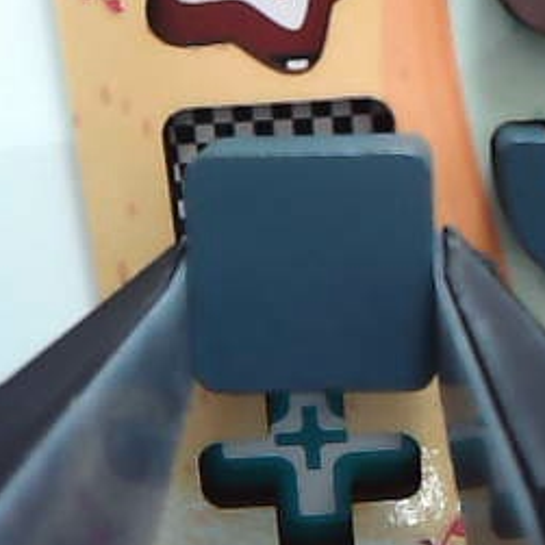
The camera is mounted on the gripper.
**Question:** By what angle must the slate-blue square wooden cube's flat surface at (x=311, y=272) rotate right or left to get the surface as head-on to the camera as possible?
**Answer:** Turn it right by 6°.

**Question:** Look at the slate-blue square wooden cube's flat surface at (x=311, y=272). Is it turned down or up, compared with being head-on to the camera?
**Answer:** Down.

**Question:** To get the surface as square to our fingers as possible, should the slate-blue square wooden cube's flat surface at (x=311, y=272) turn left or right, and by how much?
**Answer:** Turn it right by 4°.

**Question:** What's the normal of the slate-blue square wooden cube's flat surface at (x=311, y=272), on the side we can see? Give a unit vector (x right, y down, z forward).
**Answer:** x=-0.13, y=0.31, z=-0.94

